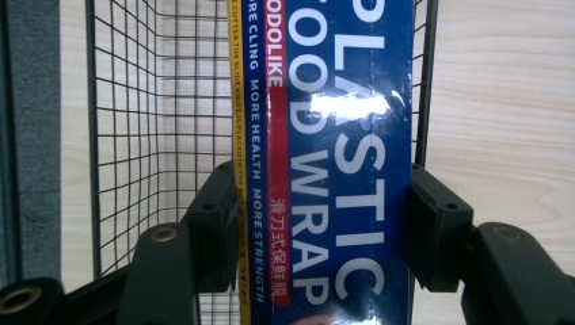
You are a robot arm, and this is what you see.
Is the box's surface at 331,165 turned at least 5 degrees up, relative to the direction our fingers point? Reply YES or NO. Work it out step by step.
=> Normal (right, down, forward): (0.12, 0.05, -0.99)
Fingers: (0.00, -0.30, 0.95)
Result: YES
